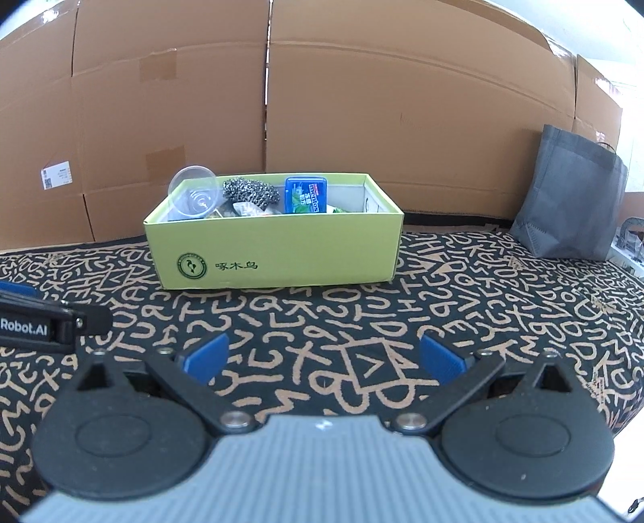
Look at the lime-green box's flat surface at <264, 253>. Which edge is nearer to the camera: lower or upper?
The upper edge
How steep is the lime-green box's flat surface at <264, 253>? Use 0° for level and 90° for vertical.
84°
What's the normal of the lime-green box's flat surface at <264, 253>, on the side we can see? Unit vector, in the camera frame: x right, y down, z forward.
[0.13, 0.59, -0.80]
